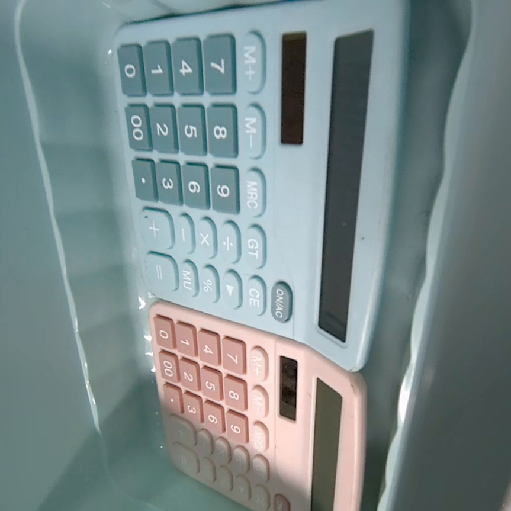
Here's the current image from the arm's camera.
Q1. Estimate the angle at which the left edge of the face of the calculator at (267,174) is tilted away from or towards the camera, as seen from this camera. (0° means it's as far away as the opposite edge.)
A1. 32° away from the camera

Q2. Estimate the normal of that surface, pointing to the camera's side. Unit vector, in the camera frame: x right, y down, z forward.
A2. [-0.56, 0.19, -0.81]

